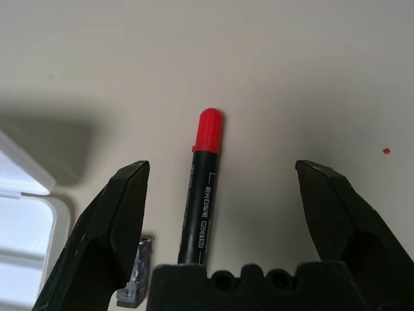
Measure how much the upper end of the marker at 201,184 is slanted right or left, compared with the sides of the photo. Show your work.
Ends: upper 211,108; lower 191,265
Result: right by 7 degrees

